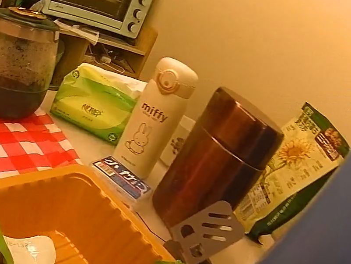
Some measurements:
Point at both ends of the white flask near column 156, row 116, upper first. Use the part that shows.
column 183, row 63 and column 127, row 169
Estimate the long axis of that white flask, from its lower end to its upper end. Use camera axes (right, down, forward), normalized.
x=0.50, y=-0.82, z=-0.30
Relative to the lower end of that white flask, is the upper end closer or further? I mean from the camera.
Closer.
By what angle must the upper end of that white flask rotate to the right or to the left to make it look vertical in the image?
Turn it 28 degrees to the left.
